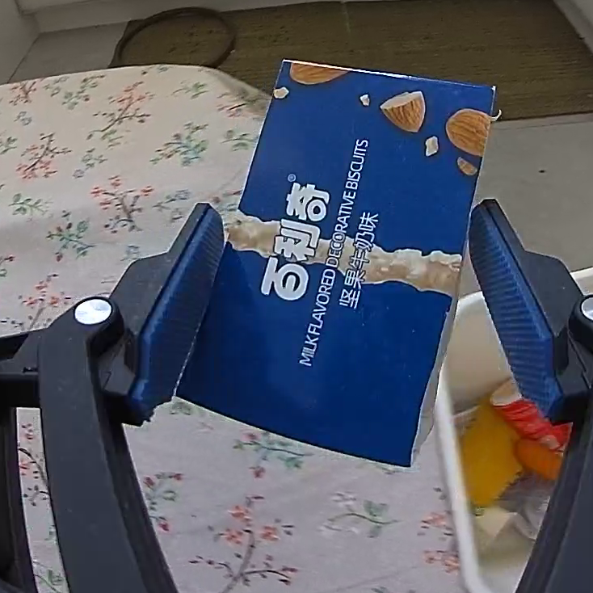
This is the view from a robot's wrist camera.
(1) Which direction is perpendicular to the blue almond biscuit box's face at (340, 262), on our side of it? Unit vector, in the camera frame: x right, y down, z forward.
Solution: (-0.26, -0.07, -0.96)
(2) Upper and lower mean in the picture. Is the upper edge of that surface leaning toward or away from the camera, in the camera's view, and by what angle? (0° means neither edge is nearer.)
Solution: 8° away.
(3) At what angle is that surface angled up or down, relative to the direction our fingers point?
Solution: 42° up.
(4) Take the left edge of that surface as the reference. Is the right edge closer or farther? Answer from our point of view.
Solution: Closer.
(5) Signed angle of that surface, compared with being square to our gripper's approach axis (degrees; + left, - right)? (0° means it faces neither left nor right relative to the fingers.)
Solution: 13
